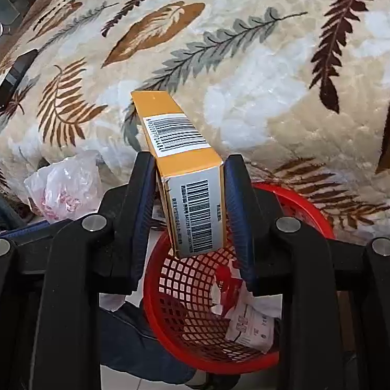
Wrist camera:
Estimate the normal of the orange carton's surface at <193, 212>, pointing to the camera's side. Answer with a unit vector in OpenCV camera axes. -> (0.16, 0.61, -0.78)
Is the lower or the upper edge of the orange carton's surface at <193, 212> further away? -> Lower.
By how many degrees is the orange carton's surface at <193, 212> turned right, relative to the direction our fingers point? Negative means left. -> 8
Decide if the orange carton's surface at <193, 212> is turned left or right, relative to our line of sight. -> Right.
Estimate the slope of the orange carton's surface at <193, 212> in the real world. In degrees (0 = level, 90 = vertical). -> 73°.
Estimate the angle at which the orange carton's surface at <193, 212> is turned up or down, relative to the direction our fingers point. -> 3° down.
